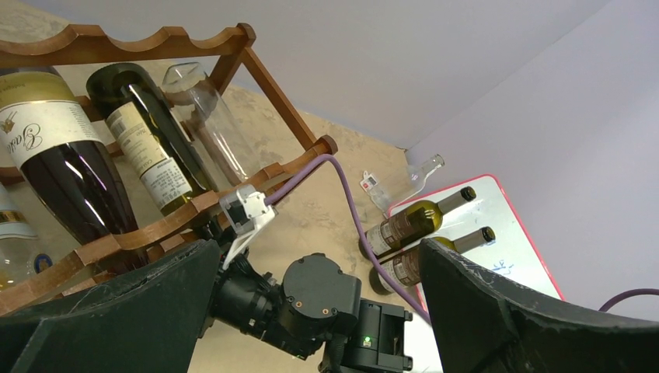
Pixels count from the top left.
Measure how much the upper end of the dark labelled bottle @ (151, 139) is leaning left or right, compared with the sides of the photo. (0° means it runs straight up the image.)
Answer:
30 degrees left
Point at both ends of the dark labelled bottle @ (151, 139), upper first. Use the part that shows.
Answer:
(109, 65) and (188, 203)
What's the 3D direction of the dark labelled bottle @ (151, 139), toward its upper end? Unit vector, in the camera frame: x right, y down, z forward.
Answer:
(-0.51, -0.86, 0.03)
